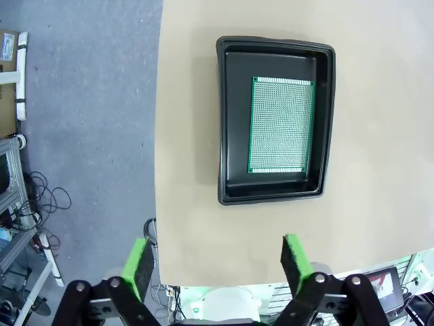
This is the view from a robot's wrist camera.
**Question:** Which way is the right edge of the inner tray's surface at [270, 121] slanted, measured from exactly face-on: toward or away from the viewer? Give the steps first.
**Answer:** Normal (right, down, forward): [0.09, 0.34, -0.94]
Result: Away from the viewer

